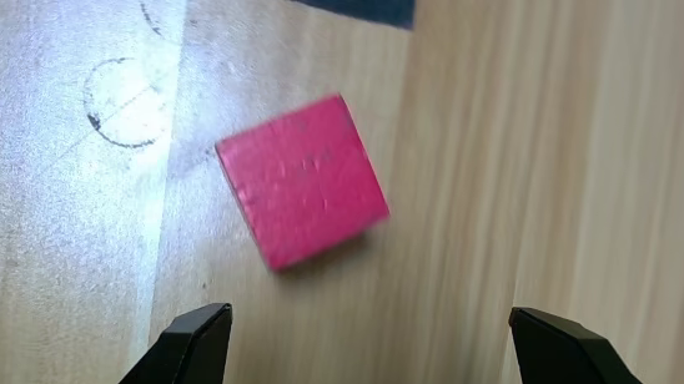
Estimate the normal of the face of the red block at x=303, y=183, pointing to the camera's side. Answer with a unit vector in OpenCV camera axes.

(0.18, -0.16, -0.97)

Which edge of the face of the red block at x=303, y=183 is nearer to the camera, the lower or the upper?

The lower edge.

